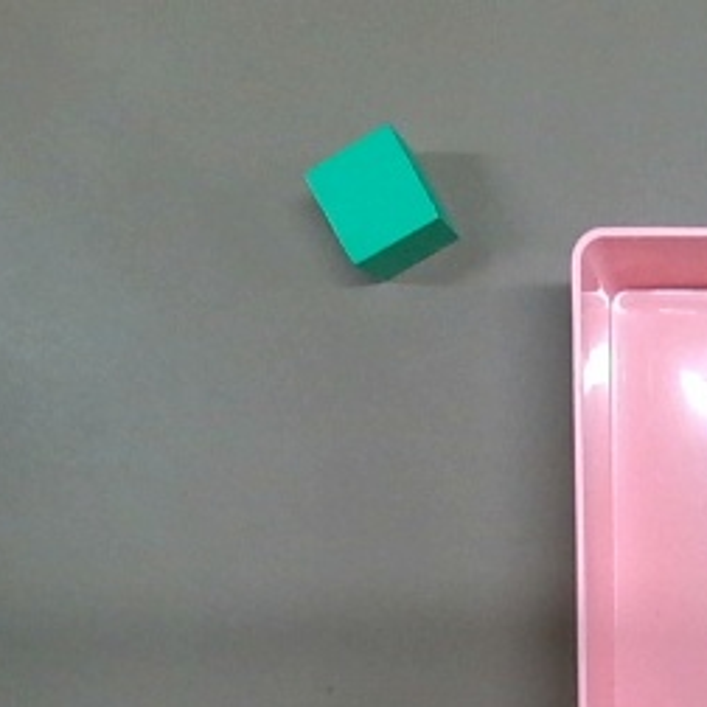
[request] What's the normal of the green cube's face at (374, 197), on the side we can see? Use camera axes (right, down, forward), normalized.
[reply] (-0.29, -0.01, -0.96)
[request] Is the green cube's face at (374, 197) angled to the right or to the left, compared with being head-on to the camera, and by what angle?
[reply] left by 16 deg
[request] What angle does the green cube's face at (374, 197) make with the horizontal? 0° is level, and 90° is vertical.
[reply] 3 deg
